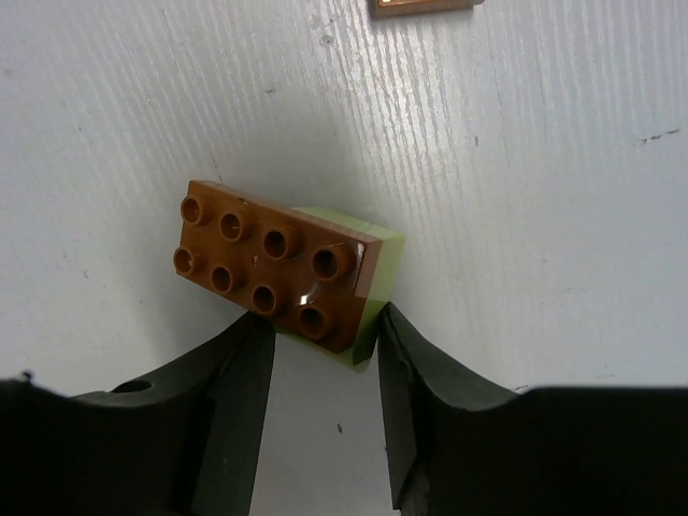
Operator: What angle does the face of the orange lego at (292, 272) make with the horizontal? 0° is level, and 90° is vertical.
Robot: 29 degrees.
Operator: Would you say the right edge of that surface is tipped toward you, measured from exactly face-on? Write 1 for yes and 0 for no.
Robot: 1
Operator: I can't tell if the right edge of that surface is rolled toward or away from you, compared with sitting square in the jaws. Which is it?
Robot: Toward.
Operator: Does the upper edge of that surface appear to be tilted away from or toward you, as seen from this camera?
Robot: Toward.
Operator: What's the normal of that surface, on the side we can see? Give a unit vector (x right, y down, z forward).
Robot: x=-0.44, y=0.10, z=-0.89
